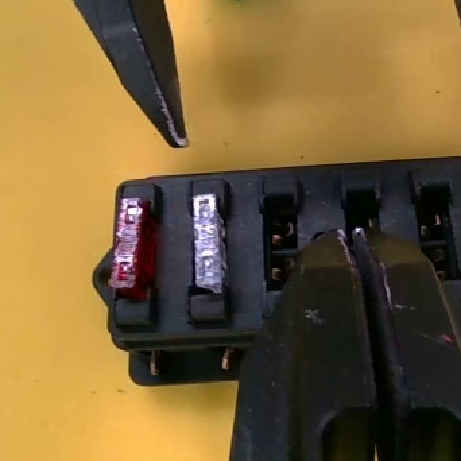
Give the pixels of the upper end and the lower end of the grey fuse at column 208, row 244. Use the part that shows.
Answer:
column 206, row 195 and column 211, row 293
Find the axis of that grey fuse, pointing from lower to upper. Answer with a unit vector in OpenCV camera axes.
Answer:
x=-0.07, y=-0.93, z=0.36
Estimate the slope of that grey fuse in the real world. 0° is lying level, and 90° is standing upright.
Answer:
1°
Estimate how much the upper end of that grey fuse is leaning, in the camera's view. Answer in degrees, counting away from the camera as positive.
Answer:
20
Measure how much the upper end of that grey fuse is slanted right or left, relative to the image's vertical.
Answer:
left by 3°
